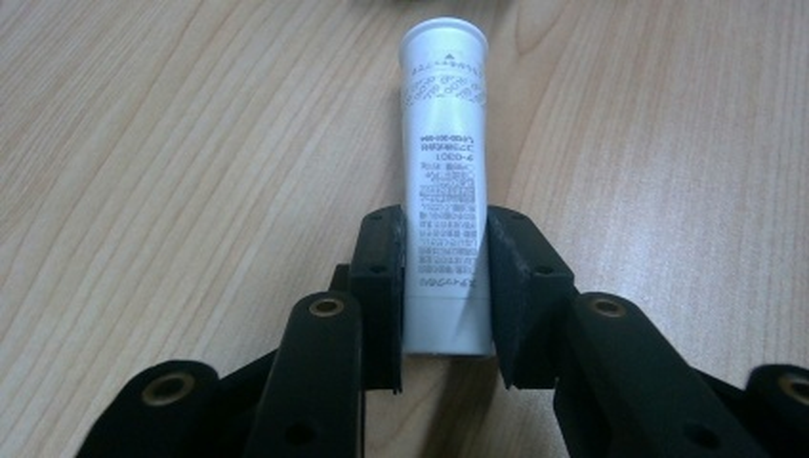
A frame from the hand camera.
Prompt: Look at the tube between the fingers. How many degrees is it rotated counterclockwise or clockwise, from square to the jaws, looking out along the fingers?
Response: 0°.

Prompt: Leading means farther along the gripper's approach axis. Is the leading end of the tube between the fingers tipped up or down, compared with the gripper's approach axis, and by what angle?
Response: Up by 60°.

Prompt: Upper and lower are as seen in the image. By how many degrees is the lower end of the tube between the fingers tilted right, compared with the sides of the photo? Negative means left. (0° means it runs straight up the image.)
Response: 1

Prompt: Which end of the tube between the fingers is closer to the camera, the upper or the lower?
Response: The lower end.

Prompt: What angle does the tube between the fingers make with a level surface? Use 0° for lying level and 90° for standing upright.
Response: 11°.

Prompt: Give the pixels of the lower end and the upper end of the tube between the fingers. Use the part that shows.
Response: (448, 354) and (442, 17)

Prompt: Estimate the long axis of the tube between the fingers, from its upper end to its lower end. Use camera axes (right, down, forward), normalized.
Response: x=0.00, y=0.98, z=-0.21

